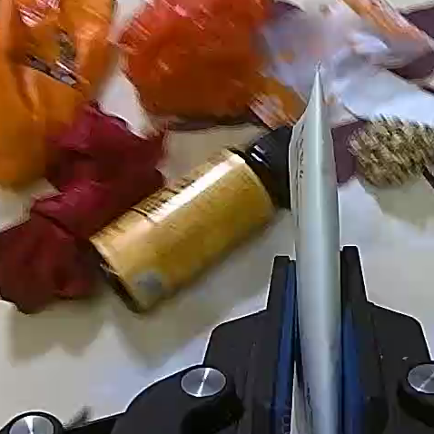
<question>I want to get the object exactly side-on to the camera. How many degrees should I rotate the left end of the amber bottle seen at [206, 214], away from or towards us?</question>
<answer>Turn it away from us by 16 deg</answer>
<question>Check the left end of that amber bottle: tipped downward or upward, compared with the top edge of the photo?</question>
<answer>Down</answer>
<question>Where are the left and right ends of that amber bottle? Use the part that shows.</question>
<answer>[109, 283] and [302, 145]</answer>
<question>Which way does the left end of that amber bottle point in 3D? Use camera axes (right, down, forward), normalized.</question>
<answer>[-0.78, 0.57, -0.27]</answer>
